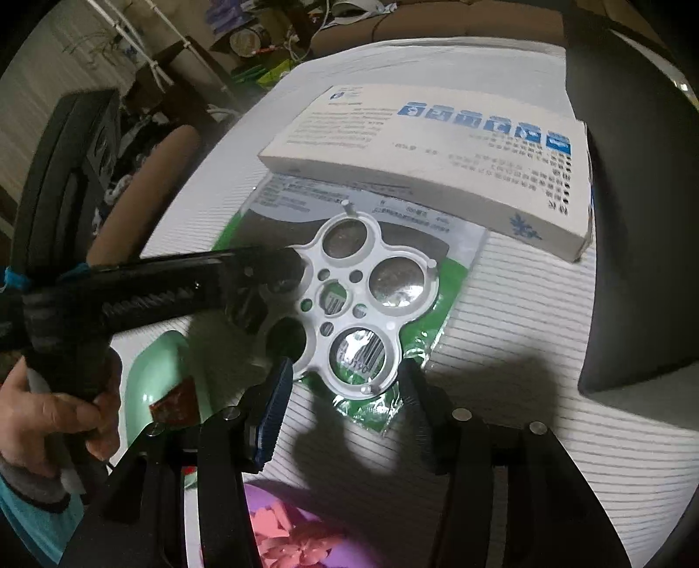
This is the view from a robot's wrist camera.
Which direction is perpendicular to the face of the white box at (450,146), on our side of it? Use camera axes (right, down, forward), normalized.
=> (-0.36, -0.41, -0.84)
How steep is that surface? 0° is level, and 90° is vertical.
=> 2 degrees
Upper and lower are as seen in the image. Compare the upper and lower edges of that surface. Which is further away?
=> upper
